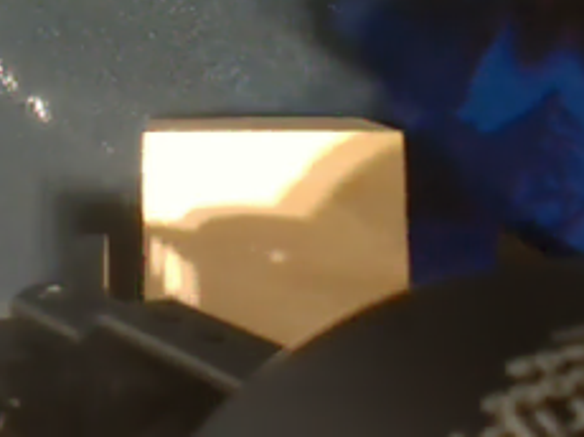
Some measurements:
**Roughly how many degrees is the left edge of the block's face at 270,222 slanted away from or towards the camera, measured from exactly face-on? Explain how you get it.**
Normal (right, down, forward): [0.05, 0.11, -0.99]
Result: towards by 2 degrees

